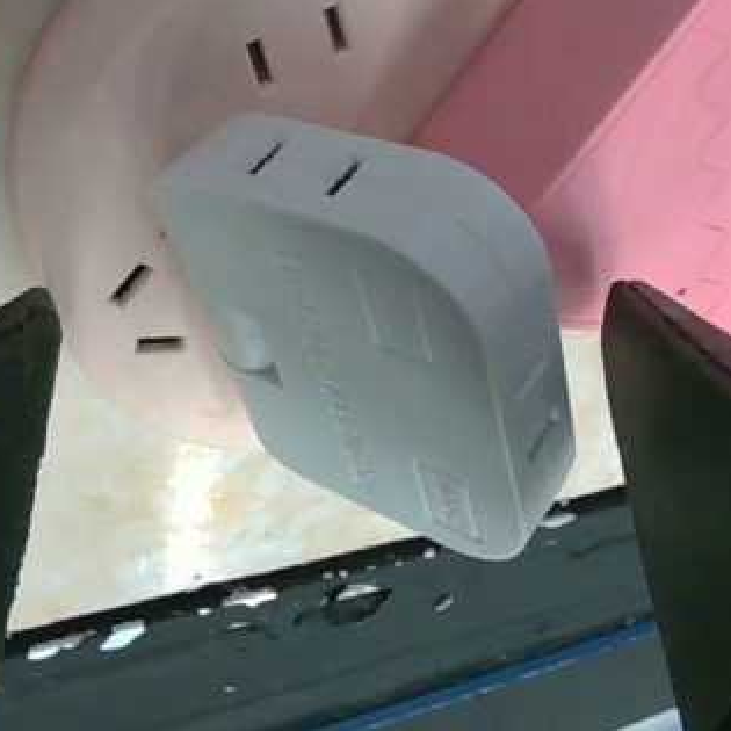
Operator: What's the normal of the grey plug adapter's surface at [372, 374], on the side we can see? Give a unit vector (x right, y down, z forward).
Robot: x=-0.55, y=0.68, z=-0.49
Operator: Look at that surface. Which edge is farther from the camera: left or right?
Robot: left
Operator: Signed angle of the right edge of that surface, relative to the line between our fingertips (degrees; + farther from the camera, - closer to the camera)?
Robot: -34
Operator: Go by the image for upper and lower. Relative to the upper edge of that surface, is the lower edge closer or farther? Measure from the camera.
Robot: farther
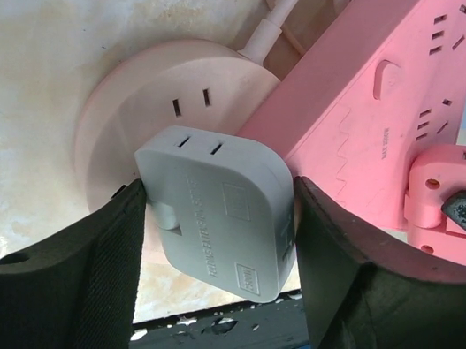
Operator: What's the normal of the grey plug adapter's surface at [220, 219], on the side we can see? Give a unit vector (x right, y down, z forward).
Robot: x=-0.43, y=0.56, z=-0.71
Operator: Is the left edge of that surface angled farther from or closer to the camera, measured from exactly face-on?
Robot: farther
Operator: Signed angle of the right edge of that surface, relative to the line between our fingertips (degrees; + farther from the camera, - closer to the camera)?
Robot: -27
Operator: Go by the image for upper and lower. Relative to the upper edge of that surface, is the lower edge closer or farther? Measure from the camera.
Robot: farther
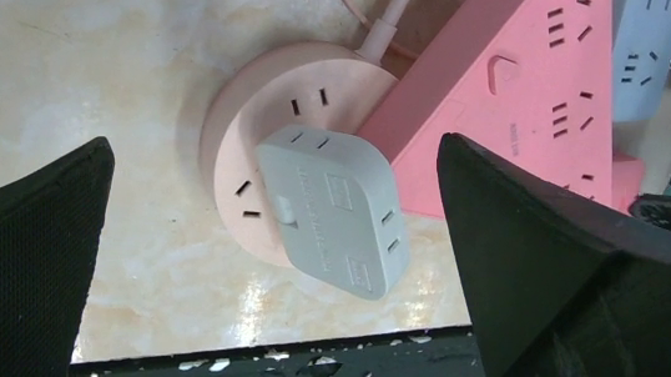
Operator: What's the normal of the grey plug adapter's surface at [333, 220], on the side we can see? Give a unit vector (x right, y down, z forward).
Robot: x=-0.59, y=0.54, z=-0.60
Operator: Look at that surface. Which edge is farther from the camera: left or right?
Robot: left
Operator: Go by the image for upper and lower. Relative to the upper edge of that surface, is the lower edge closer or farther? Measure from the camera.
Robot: farther
